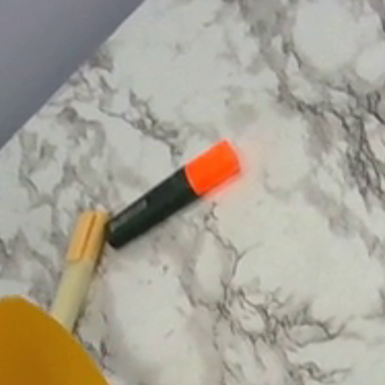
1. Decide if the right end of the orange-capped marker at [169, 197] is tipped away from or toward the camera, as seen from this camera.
Toward
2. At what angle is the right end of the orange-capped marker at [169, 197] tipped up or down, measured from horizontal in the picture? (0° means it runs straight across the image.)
33° up
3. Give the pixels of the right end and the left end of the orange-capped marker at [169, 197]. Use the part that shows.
[236, 153] and [106, 239]
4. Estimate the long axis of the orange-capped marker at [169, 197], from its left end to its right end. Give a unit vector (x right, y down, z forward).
[0.82, -0.51, -0.25]
